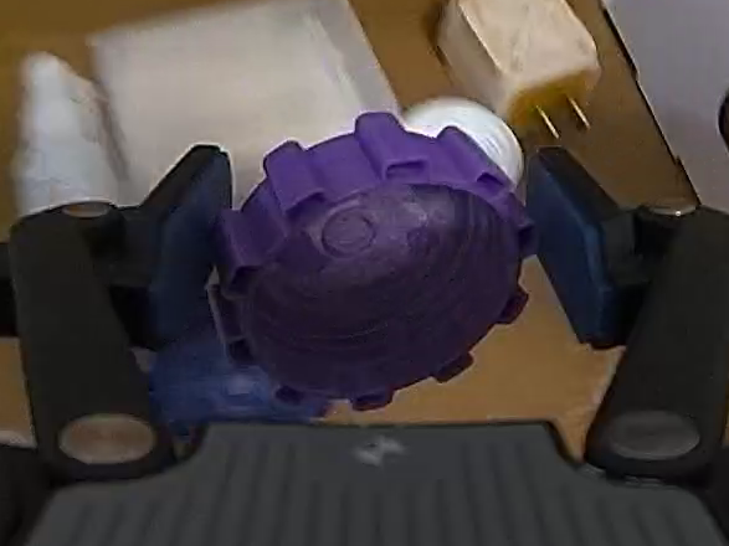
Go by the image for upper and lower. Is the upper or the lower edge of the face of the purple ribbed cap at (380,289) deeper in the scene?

lower

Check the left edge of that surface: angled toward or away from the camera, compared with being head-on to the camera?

toward

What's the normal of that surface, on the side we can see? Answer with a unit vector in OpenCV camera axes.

(0.20, 0.62, -0.76)

